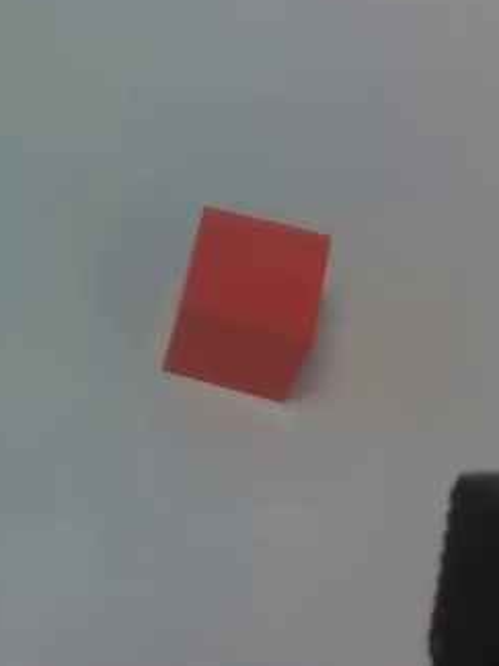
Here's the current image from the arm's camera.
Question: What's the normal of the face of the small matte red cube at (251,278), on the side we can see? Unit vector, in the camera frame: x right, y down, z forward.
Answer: (0.24, -0.54, -0.81)

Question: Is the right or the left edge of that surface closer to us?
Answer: the left edge

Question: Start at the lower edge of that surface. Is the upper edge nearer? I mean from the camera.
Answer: nope

